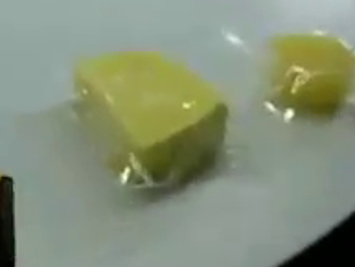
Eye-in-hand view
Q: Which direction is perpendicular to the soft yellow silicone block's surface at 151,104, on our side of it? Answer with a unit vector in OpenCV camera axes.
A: [0.13, -0.71, -0.69]
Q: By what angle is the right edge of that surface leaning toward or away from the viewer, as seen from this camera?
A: Away by 9 deg.
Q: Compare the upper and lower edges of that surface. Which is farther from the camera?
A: Upper.
